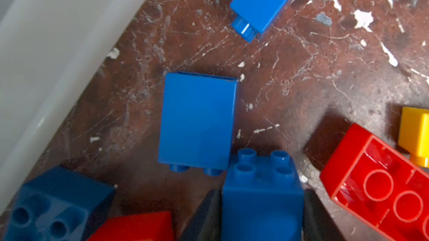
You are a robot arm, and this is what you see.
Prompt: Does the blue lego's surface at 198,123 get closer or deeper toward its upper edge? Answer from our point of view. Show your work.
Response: Normal (right, down, forward): x=-0.19, y=0.25, z=-0.95
Result: Closer.

